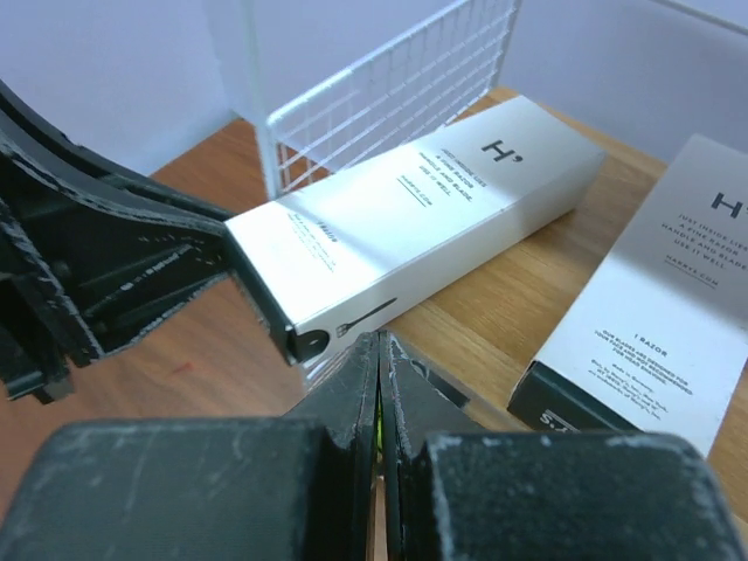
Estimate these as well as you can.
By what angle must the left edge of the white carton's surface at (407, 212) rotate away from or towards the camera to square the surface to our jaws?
Turn it 3 degrees away from the camera

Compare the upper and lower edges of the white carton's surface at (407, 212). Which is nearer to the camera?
The lower edge

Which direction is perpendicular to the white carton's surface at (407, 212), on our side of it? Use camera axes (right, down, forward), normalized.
(0.04, -0.56, -0.82)

